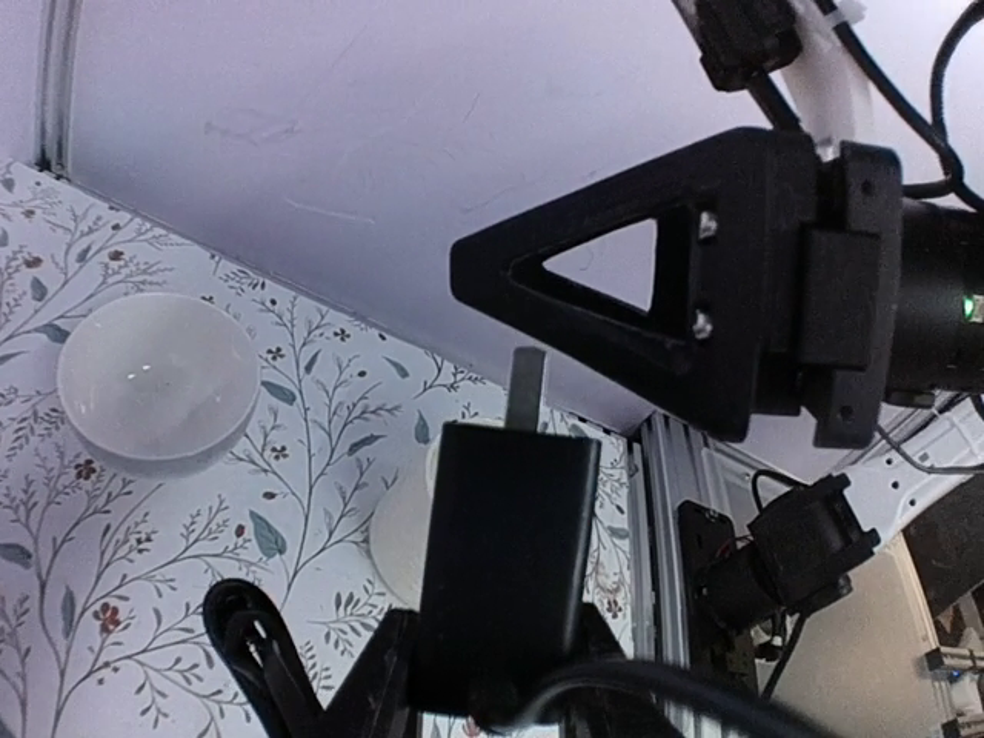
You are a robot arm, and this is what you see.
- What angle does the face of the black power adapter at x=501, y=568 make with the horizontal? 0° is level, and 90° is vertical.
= 39 degrees
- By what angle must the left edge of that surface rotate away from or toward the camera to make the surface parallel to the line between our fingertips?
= 0 degrees
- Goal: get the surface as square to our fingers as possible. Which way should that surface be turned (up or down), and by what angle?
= turn it down by 44 degrees
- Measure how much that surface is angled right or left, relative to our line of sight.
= right by 1 degree
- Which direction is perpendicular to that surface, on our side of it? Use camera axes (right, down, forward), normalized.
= (-0.01, -0.30, -0.95)
